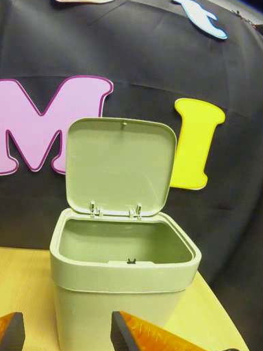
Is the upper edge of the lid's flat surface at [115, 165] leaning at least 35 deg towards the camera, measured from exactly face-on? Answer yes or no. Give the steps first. Normal (right, down, forward): x=0.16, y=0.28, z=-0.94
Result: no
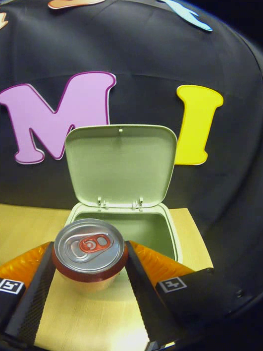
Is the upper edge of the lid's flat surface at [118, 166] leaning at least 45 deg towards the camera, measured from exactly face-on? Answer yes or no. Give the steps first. Normal (right, down, forward): x=0.05, y=0.56, z=-0.83
Result: no
